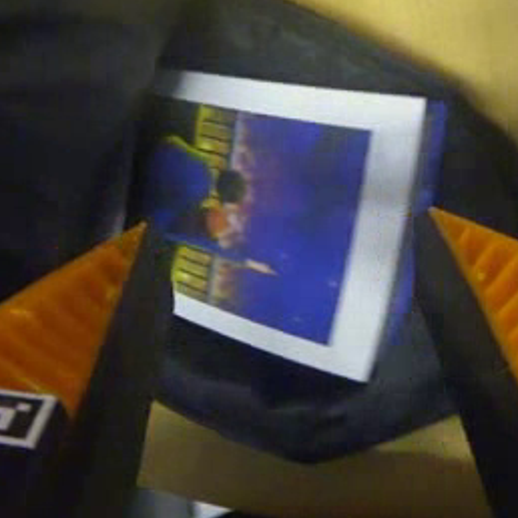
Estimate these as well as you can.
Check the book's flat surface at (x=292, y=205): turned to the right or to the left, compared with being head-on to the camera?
to the left
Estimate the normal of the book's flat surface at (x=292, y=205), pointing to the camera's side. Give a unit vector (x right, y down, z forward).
[-0.55, 0.17, -0.82]
